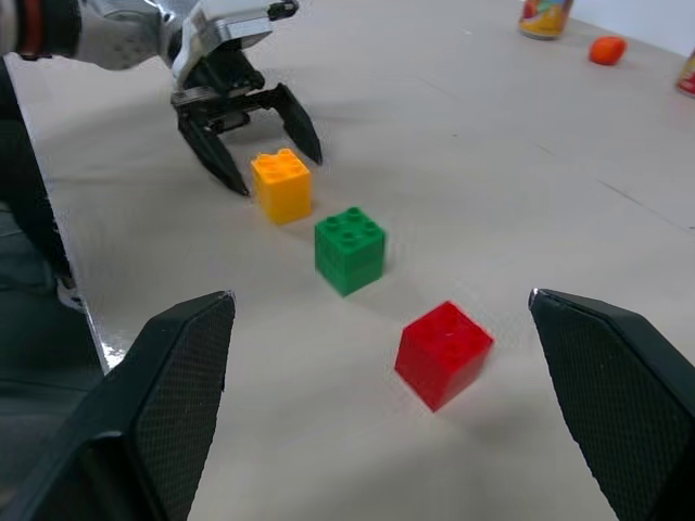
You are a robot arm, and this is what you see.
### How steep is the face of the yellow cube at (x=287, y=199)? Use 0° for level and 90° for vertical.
90°

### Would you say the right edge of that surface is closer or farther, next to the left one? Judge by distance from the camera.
farther

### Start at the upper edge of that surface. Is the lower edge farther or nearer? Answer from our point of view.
farther

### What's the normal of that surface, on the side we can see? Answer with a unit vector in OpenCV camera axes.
[0.47, 0.64, -0.61]

